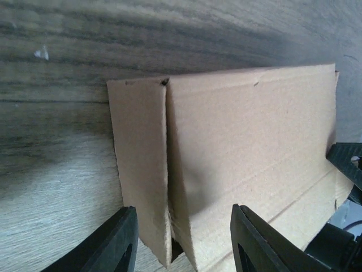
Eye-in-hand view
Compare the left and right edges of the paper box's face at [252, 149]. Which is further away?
right
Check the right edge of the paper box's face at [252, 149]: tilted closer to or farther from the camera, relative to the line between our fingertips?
farther
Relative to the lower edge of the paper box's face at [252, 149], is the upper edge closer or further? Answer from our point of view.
closer
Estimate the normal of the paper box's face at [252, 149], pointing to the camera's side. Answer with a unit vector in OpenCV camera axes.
[0.61, 0.08, -0.79]
